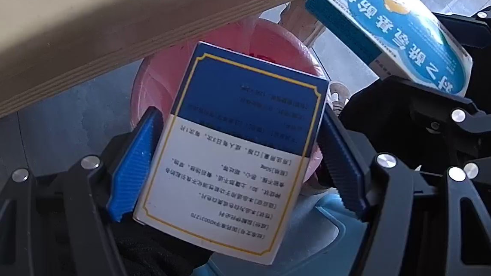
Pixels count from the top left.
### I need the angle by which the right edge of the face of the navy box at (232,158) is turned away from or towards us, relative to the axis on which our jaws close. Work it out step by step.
Normal (right, down, forward): [-0.01, -0.03, -1.00]
Line between the fingertips: [1.00, 0.00, 0.03]
Result: 2° towards.

